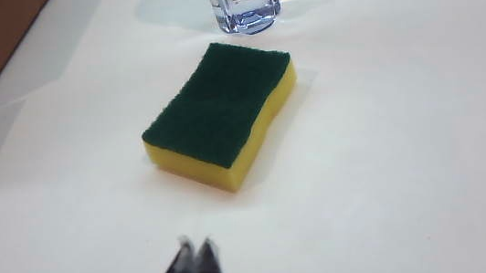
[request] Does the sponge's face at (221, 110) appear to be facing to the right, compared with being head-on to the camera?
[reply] No.
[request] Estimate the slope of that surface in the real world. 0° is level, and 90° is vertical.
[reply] 2 degrees.
